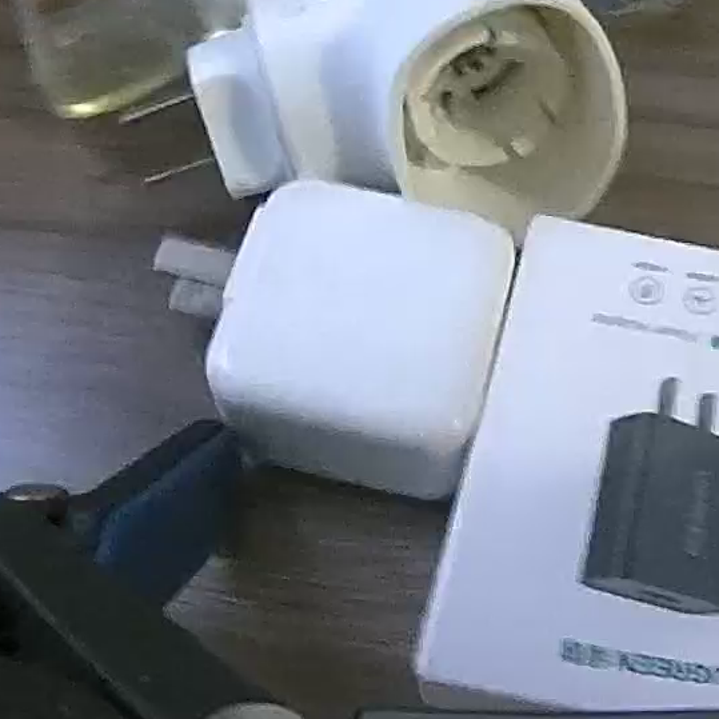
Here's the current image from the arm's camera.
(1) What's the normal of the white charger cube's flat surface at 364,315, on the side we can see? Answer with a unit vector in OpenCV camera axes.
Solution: x=-0.12, y=-0.37, z=-0.92
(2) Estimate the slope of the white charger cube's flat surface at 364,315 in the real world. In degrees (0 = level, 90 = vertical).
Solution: 6 degrees
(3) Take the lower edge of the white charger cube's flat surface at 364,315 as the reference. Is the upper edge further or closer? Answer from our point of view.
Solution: further
